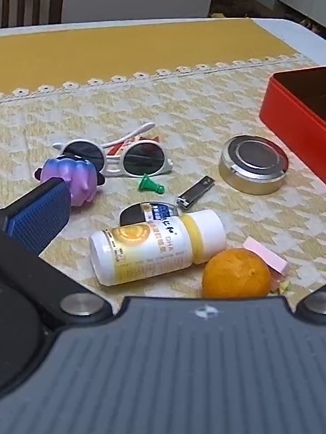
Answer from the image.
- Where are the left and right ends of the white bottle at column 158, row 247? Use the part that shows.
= column 92, row 263 and column 224, row 229
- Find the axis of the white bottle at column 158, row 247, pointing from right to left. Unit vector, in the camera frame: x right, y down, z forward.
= (-0.92, 0.23, -0.33)
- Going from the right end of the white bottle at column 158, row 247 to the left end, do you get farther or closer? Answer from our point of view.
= Closer
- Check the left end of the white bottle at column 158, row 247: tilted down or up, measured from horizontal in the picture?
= Down
